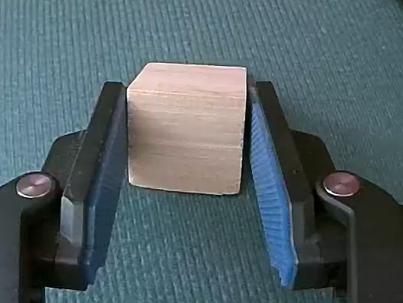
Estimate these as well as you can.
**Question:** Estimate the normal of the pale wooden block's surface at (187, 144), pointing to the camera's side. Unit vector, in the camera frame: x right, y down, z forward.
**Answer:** [-0.10, 0.49, -0.86]

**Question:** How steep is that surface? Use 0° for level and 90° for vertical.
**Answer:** 49°

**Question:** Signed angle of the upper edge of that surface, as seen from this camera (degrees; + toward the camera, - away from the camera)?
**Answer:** 29

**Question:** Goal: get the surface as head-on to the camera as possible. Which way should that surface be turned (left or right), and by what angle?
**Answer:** turn it right by 8°

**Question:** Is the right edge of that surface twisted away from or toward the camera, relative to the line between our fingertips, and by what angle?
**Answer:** toward by 7°

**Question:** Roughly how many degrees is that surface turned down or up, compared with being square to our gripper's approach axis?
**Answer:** up by 7°

